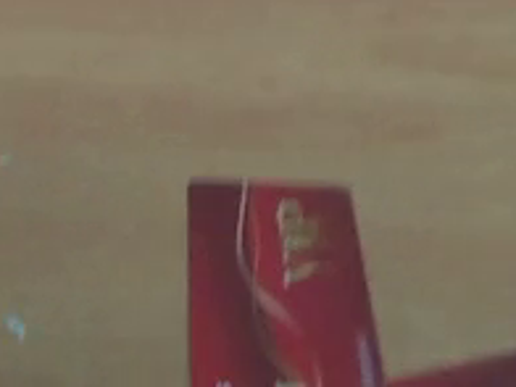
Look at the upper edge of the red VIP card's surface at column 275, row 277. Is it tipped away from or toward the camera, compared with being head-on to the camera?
away

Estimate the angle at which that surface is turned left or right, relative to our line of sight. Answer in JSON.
{"direction": "right", "degrees": 7}

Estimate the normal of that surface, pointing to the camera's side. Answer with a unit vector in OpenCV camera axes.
x=0.09, y=-0.64, z=-0.76

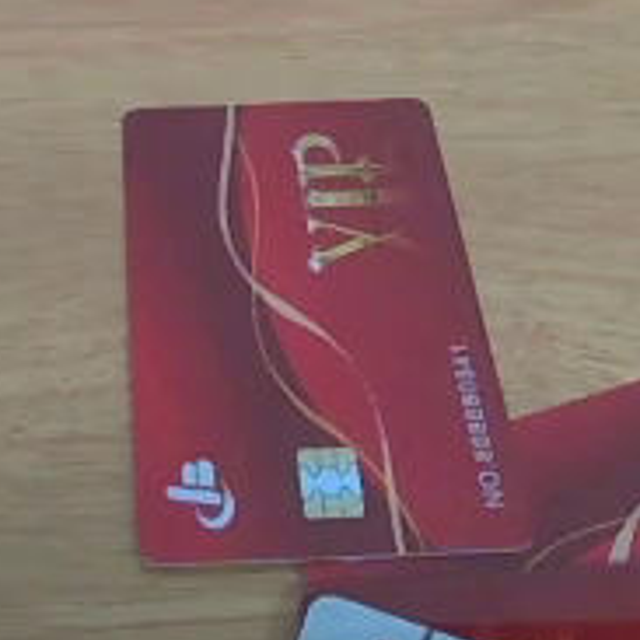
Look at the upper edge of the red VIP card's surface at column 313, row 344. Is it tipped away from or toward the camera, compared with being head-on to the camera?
away

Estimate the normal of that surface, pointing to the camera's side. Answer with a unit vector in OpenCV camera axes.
x=0.08, y=-0.58, z=-0.81

